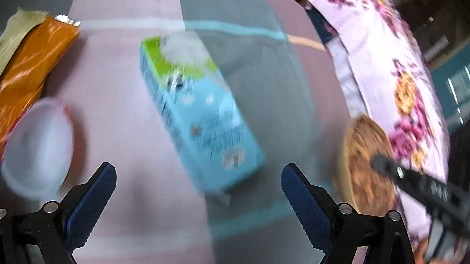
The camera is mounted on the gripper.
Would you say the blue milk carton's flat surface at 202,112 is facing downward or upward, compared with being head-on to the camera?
upward
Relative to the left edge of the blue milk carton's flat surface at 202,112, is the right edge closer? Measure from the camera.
no
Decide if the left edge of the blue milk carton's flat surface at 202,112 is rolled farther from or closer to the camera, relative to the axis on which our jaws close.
closer to the camera
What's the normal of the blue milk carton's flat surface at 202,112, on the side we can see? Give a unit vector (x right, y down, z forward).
x=0.43, y=-0.24, z=-0.87
